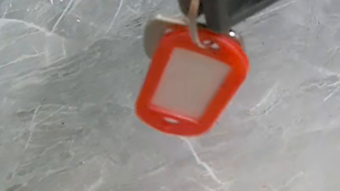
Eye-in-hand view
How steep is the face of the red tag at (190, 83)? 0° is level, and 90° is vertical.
84°
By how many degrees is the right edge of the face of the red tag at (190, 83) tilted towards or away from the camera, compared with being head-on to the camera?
towards by 8°
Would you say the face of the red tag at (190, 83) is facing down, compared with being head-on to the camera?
yes
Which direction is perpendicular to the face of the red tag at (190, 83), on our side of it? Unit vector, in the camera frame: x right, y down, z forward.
x=-0.13, y=0.67, z=-0.73
